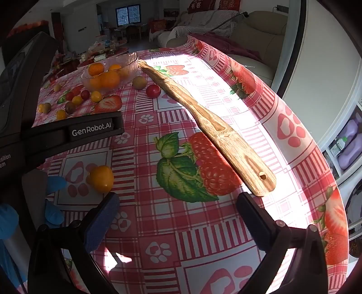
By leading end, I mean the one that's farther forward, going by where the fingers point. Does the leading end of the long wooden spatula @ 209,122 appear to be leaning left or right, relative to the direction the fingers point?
Left.
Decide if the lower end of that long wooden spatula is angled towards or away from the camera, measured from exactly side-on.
Towards the camera.
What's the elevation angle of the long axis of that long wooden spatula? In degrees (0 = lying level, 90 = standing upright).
0 degrees.
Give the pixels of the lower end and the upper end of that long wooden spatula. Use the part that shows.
269,193 and 138,61
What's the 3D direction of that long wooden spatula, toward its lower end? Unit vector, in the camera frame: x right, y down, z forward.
x=0.48, y=0.69, z=-0.54
